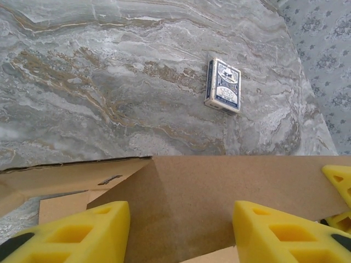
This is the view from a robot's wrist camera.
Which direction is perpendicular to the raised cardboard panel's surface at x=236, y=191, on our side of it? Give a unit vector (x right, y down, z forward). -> x=0.39, y=-0.68, z=-0.61
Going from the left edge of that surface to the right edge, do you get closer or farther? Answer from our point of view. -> farther
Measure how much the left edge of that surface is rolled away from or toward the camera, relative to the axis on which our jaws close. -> toward by 24°
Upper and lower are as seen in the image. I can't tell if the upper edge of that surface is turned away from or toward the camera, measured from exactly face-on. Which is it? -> away
